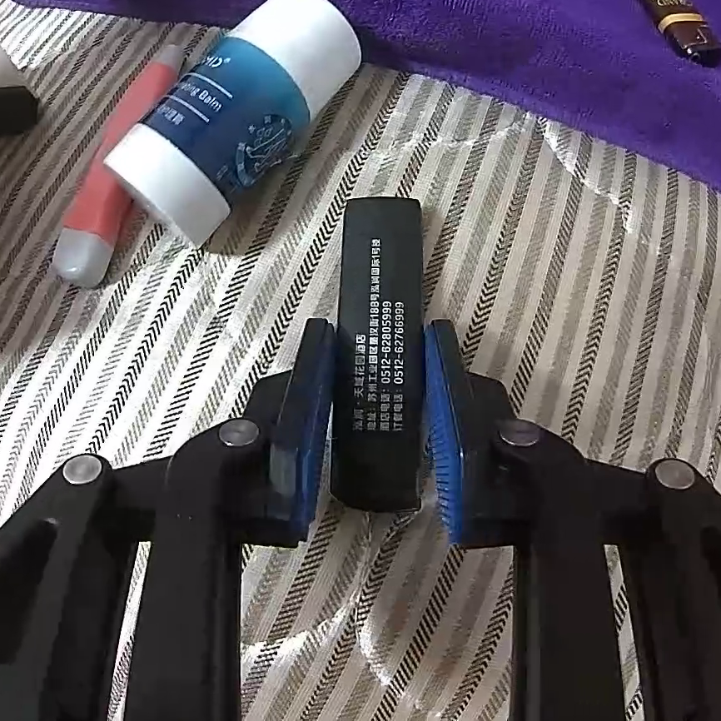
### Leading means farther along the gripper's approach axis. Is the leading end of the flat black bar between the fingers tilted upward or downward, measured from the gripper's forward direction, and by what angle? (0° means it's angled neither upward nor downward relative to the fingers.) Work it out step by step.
Ends: upper 384,196; lower 375,512
Axis, lower to upper (right, down, forward): (0.04, -0.98, 0.18)
Fingers: (0.03, -0.53, 0.84)
Result: Up by 47°.

